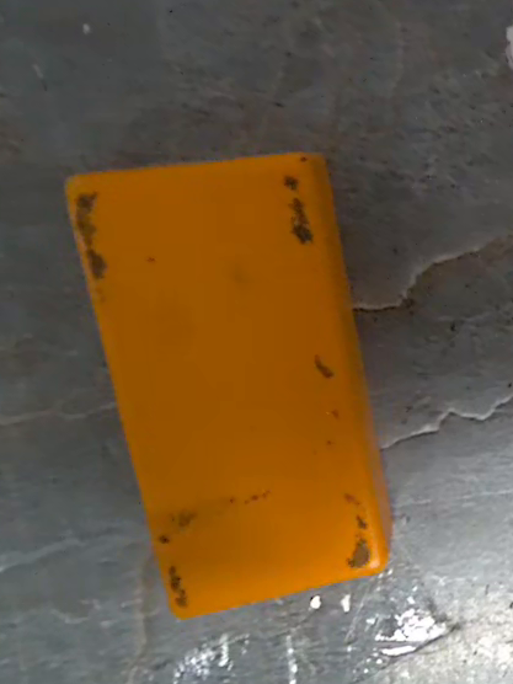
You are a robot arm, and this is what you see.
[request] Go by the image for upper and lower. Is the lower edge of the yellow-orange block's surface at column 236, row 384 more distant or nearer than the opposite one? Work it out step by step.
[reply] Normal (right, down, forward): x=-0.23, y=0.20, z=-0.95
Result: more distant
